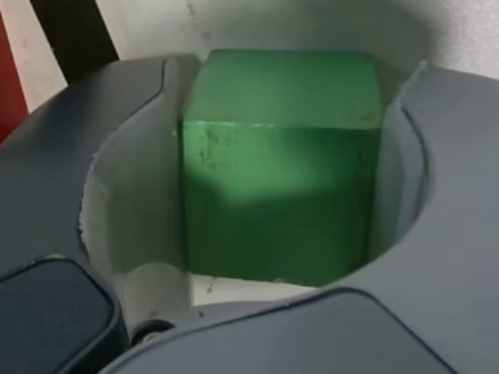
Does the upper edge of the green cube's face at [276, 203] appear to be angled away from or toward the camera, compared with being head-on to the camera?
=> toward the camera
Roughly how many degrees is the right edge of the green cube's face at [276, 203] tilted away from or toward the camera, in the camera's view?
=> toward the camera by 5 degrees
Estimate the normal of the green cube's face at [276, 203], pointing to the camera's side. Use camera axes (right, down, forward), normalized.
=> (-0.12, 0.44, -0.89)
